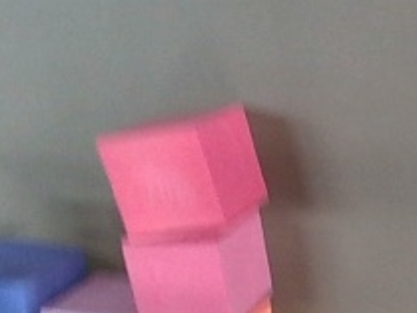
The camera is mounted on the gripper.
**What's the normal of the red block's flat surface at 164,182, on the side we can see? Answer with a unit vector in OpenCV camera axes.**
[-0.35, 0.30, -0.89]

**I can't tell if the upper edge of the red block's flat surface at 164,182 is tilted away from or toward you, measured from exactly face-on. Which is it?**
toward

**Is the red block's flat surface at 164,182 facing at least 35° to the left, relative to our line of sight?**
no

